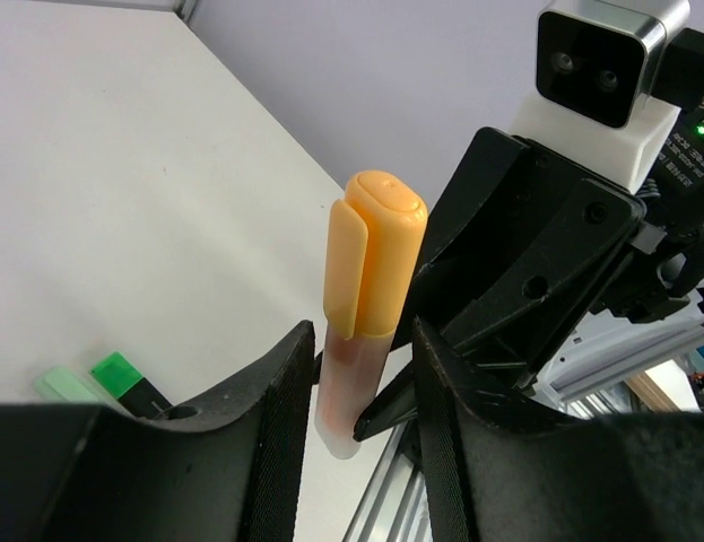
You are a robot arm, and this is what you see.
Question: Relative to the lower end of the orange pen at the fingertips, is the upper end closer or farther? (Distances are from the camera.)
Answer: closer

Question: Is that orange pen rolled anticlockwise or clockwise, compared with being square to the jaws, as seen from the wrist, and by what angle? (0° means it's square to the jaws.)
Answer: 9° clockwise

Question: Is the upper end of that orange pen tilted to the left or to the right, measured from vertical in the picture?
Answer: right

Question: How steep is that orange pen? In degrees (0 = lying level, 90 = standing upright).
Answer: 60°

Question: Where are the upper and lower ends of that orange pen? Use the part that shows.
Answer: 387,173 and 333,456

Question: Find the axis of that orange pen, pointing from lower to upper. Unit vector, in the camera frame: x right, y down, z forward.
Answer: (0.12, -0.77, -0.63)

